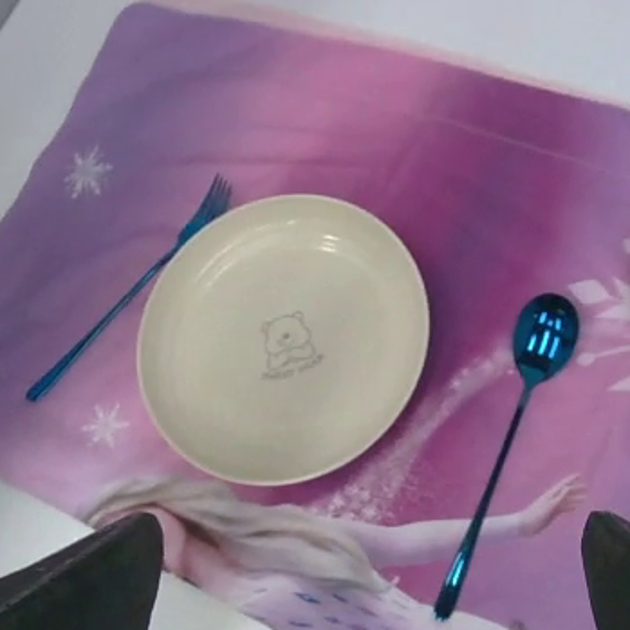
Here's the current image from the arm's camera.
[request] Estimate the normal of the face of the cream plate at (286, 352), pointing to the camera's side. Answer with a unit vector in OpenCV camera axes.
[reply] x=-0.30, y=-0.38, z=-0.88
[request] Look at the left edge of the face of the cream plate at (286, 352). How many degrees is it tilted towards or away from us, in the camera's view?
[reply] 21° away
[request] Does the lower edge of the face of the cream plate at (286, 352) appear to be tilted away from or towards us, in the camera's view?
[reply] towards
